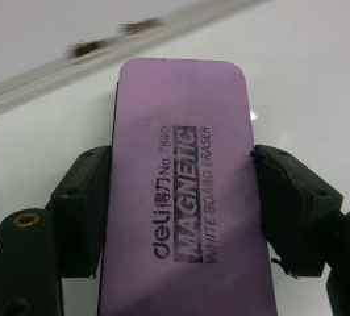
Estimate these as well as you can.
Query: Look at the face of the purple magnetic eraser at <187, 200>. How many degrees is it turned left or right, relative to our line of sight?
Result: 8 degrees right
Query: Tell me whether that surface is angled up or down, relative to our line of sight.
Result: up
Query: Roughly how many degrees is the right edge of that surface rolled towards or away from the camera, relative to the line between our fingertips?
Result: 2 degrees away from the camera
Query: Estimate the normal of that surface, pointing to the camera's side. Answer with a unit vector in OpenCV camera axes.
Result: x=0.10, y=-0.40, z=-0.91
